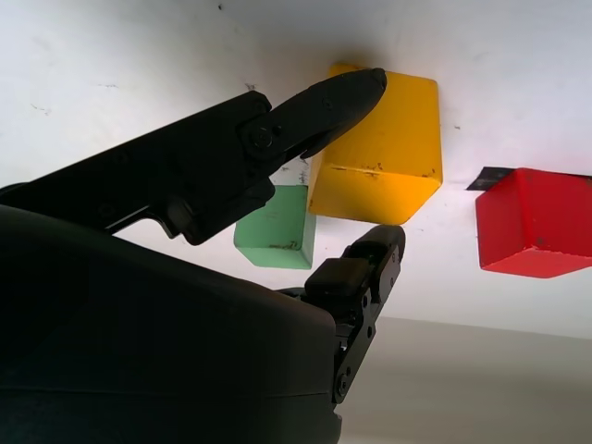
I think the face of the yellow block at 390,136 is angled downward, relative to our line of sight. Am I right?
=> No.
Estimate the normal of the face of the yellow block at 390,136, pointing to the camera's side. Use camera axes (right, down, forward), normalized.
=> [0.05, -0.39, -0.92]
